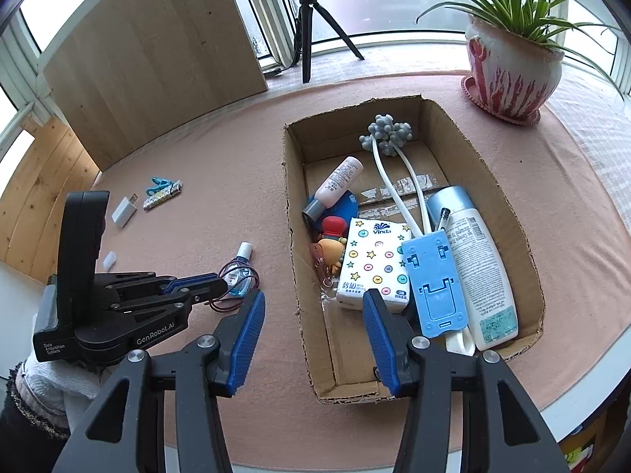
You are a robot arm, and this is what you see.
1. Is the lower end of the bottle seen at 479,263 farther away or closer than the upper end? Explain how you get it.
Ends: lower 497,344; upper 449,185
Axis, upper to lower (right, down, forward): [0.06, 0.87, -0.49]
Result: Closer.
